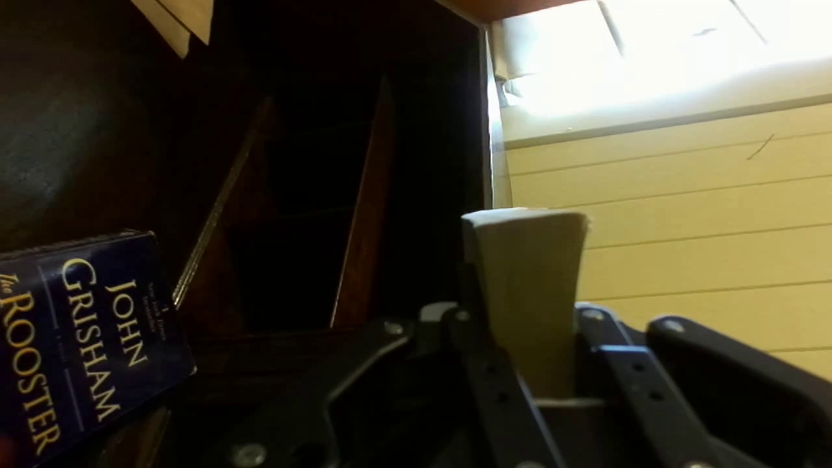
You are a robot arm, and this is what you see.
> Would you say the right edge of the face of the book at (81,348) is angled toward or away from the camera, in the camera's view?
Away
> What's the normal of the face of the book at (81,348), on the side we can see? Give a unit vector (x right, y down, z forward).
[0.96, -0.13, -0.24]
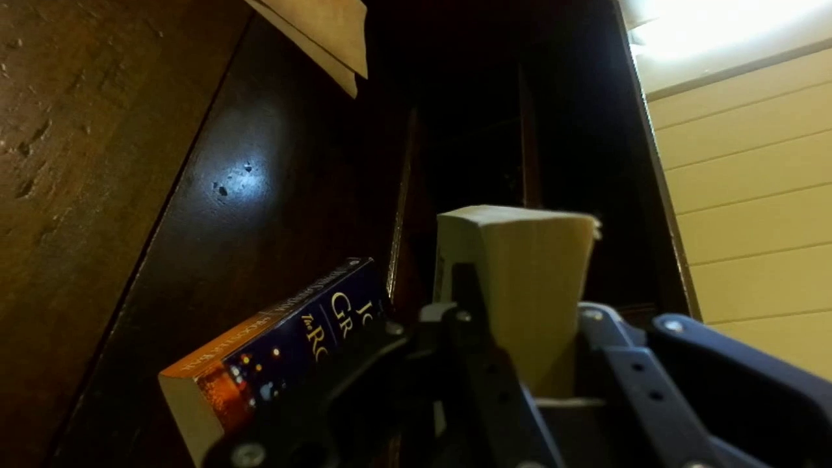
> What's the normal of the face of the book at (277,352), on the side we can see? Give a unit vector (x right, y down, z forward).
[0.83, -0.31, -0.46]
